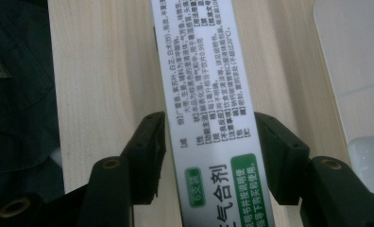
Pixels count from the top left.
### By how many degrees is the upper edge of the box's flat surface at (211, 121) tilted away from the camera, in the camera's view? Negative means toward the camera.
4

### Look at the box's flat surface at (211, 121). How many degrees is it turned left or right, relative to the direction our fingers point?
1 degree right.

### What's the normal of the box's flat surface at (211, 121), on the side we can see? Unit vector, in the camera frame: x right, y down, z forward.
x=0.02, y=-0.11, z=-0.99

